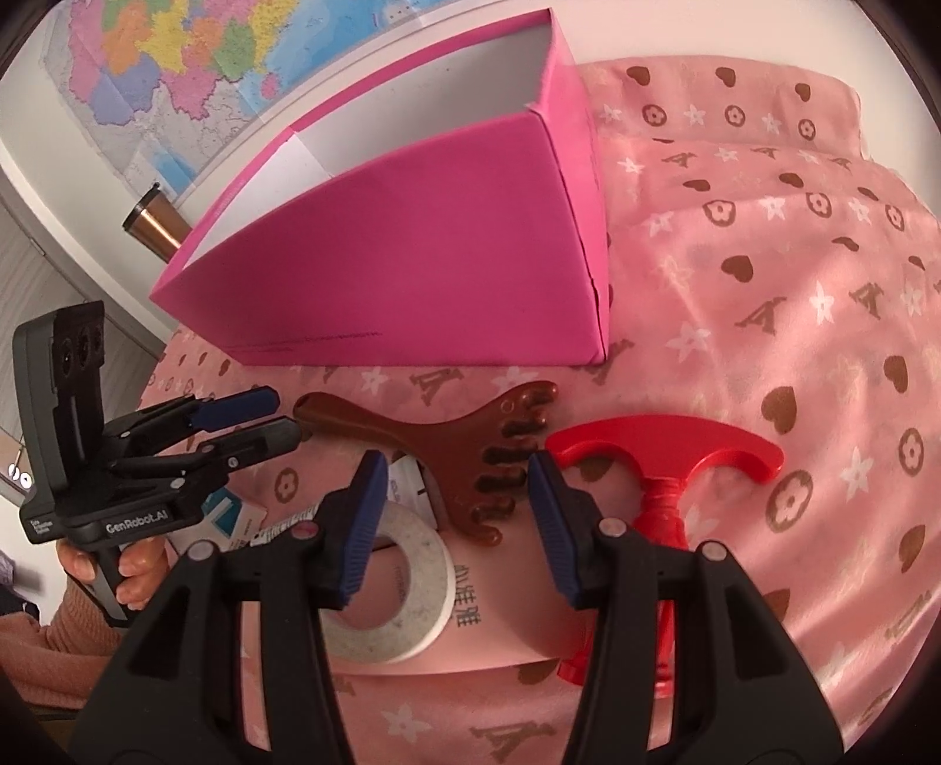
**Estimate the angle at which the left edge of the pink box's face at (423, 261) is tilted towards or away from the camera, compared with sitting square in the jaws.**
13° away

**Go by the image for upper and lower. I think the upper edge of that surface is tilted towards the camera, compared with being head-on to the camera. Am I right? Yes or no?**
yes

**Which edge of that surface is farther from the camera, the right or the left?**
left

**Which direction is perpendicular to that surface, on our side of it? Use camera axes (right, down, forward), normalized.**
(-0.21, 0.89, -0.39)

